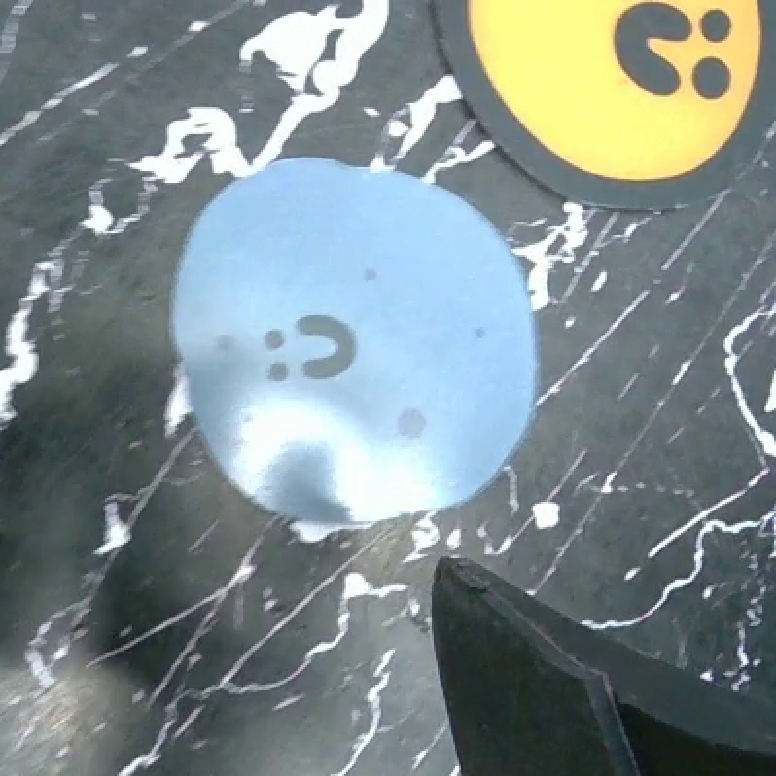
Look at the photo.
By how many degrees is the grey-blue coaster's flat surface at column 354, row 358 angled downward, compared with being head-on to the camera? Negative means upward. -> -4
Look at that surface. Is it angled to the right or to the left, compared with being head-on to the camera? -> right
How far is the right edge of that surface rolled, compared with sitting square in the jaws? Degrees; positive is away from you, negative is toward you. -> 3
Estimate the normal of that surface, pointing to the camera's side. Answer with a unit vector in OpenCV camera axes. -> [0.25, -0.03, -0.97]
